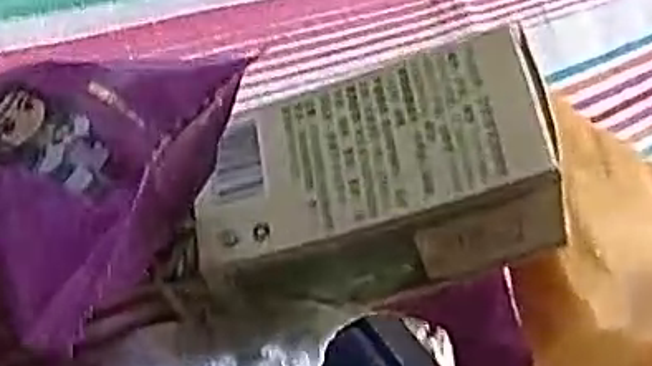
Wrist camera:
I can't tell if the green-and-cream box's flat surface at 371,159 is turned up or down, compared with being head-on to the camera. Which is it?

Up.

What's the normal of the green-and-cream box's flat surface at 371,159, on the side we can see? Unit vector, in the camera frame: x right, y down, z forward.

(-0.15, -0.40, -0.90)

